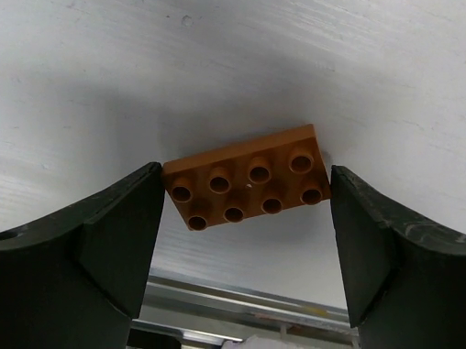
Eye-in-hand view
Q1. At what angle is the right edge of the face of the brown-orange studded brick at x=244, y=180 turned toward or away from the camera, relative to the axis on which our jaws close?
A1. toward the camera by 1°

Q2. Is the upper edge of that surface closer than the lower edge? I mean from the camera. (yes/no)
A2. yes

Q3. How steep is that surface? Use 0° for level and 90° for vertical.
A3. 7°

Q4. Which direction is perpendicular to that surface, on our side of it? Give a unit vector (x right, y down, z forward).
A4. x=-0.09, y=0.51, z=-0.86

